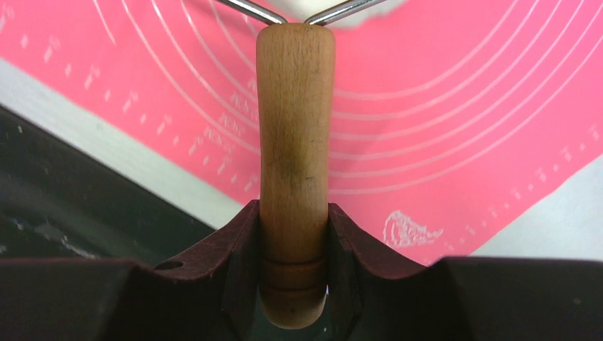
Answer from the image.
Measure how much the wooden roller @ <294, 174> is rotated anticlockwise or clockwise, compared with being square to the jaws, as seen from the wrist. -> clockwise by 1°
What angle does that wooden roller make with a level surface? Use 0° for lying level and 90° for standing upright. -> 14°
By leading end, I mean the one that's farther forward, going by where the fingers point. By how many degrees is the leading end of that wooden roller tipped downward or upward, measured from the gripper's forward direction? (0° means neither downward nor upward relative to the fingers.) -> up by 54°
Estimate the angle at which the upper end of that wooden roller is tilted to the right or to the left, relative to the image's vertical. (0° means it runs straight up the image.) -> right by 1°
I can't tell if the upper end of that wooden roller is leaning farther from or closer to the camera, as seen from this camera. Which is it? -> closer
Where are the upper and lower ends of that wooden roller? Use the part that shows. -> <297, 23> and <291, 328>
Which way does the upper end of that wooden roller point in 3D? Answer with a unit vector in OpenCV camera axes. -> x=0.03, y=-0.97, z=-0.24
